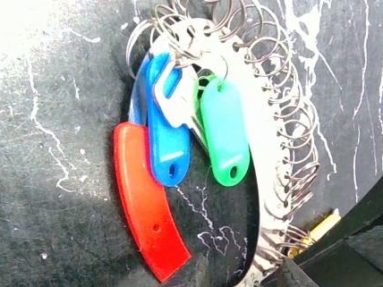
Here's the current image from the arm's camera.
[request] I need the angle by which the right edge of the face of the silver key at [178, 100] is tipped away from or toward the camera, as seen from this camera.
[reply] away from the camera by 51 degrees
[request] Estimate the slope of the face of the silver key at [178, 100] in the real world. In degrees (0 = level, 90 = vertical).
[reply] 17 degrees
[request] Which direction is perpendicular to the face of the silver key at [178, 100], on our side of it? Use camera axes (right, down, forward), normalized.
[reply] [0.80, 0.01, -0.60]
